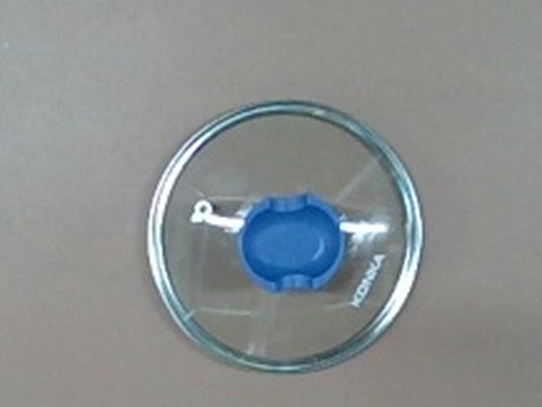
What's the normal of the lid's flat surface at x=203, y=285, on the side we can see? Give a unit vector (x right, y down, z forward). [0.06, 0.01, -1.00]
